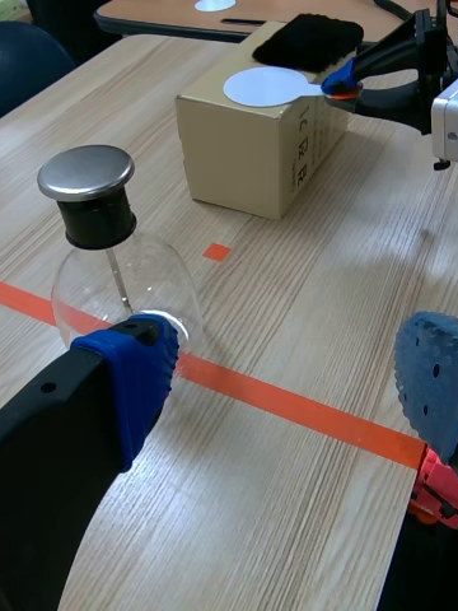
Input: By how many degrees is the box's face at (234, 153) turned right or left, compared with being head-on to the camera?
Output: 33° left.
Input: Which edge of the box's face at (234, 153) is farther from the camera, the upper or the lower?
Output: Lower.
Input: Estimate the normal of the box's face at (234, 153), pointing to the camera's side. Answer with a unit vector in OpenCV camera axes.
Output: x=-0.49, y=0.64, z=-0.59
